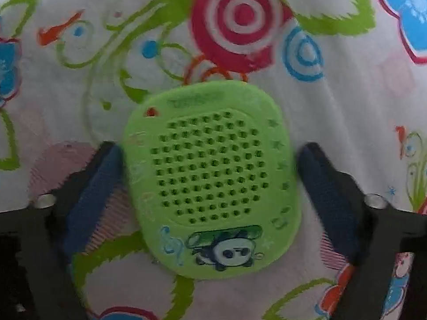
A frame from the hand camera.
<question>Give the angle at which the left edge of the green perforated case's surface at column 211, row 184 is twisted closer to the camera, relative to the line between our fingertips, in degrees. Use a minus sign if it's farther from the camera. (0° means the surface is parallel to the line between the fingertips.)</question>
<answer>0</answer>
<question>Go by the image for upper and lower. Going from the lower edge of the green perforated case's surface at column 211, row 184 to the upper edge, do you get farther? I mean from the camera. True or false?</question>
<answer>False.</answer>
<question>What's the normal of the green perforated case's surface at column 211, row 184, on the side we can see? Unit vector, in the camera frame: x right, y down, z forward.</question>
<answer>[0.01, 0.11, -0.99]</answer>
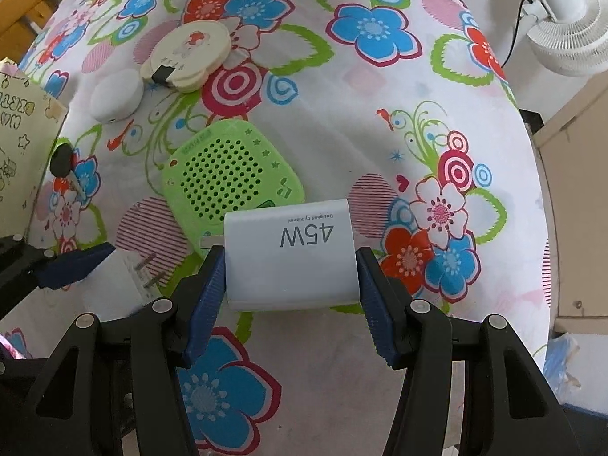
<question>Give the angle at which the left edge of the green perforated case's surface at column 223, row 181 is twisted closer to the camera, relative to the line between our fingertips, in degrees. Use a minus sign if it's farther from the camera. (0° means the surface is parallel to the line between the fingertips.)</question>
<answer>-5</answer>
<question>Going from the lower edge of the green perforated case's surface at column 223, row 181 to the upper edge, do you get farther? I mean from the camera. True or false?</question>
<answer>True.</answer>
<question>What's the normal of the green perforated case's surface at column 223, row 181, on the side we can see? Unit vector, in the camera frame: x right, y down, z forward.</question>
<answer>[-0.04, -0.16, -0.99]</answer>
